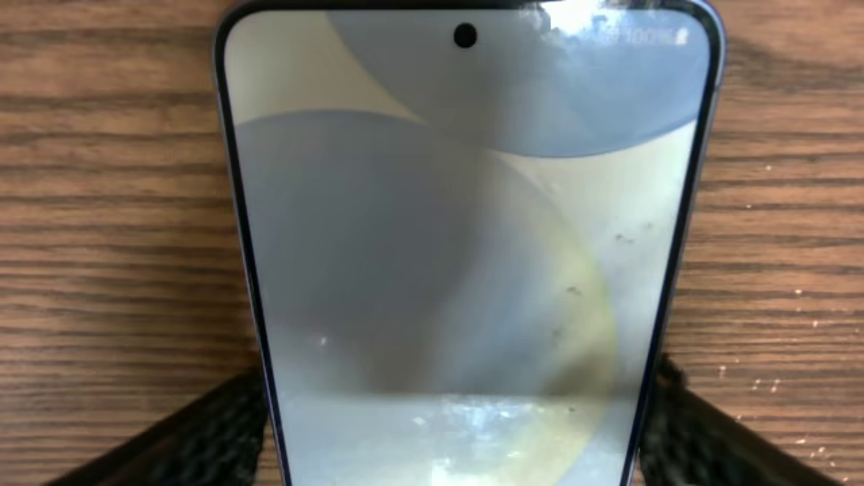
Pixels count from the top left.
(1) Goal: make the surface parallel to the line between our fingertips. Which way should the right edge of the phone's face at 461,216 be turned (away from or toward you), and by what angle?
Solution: turn it away from me by 1 degree
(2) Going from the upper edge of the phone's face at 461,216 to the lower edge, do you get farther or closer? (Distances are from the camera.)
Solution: farther
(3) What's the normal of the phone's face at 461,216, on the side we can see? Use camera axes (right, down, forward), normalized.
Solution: (-0.02, 0.34, -0.94)
